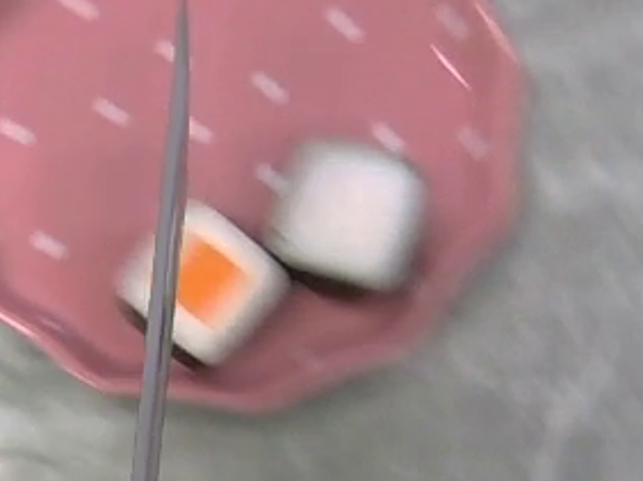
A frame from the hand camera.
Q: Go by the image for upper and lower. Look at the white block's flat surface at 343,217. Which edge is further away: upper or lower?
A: Upper
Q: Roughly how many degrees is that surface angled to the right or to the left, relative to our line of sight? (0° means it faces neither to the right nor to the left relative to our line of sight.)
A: Right by 12°
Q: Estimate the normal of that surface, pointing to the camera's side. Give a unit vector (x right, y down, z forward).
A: x=0.17, y=-0.35, z=-0.92
